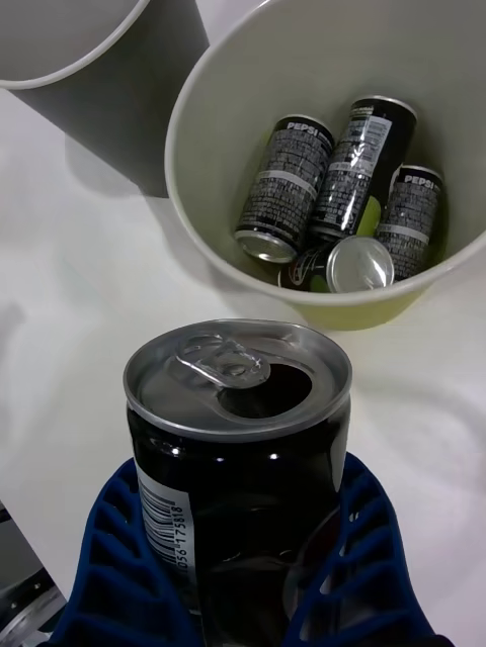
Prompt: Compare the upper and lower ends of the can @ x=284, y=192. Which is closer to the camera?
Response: The lower end.

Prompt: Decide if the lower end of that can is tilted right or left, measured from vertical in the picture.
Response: Left.

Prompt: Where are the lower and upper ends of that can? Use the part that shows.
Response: x=261, y=258 and x=311, y=117

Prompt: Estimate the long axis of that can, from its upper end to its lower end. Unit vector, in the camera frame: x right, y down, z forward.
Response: [-0.32, 0.93, -0.16]

